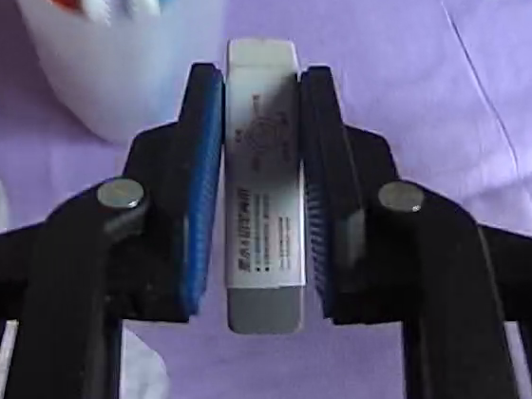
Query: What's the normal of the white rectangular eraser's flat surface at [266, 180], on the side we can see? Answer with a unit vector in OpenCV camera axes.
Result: (0.05, 0.00, -1.00)
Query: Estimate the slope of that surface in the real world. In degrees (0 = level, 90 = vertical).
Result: 17°
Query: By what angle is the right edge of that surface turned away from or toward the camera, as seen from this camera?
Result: away from the camera by 3°
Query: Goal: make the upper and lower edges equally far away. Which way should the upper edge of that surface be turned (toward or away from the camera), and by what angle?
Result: turn it toward the camera by 2°
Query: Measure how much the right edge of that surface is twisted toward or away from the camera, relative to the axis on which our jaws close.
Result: away from the camera by 2°
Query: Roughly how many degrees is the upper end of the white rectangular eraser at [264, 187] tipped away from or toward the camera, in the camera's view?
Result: away from the camera by 1°
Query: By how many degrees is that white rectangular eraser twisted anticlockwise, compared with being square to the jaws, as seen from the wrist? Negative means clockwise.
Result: 3
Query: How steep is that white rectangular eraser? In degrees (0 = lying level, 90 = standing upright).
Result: 17°
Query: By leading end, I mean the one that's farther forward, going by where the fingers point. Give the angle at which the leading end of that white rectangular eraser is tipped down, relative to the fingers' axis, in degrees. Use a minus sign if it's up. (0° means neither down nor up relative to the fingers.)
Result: -49
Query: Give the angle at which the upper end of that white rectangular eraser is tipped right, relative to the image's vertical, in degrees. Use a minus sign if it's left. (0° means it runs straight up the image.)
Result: -2
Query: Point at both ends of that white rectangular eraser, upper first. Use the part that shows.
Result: [258, 38] and [270, 334]
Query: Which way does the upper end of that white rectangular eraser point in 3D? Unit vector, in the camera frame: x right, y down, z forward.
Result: (-0.04, -1.00, -0.01)
